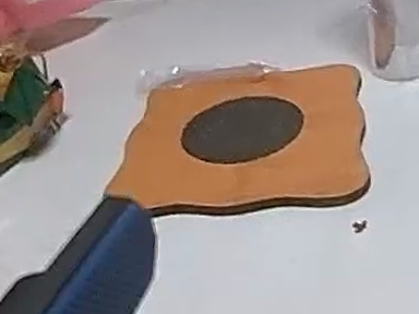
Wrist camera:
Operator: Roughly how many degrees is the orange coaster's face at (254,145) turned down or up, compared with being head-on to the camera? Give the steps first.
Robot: Normal (right, down, forward): (-0.21, -0.81, -0.54)
Result: 57° up
